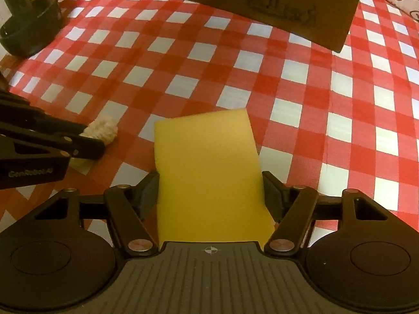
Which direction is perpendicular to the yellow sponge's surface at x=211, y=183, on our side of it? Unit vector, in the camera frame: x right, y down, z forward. (-0.04, -0.38, -0.92)
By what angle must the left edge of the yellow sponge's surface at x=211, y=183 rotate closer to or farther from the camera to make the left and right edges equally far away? turn it 2 deg closer to the camera
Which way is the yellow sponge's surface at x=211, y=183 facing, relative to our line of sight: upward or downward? upward
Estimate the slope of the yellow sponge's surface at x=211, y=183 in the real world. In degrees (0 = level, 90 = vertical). 3 deg
